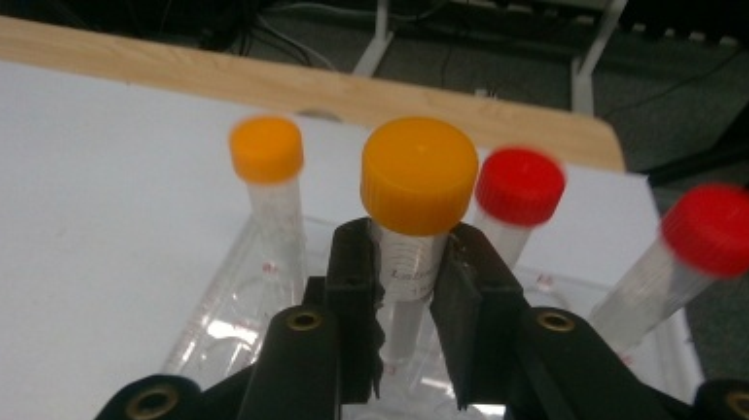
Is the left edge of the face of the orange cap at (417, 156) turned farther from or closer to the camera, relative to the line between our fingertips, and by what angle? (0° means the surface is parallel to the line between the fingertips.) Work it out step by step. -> Normal (right, down, forward): x=0.00, y=-0.59, z=-0.81
Line between the fingertips: x=1.00, y=0.01, z=0.03
Result: farther from the camera by 1°
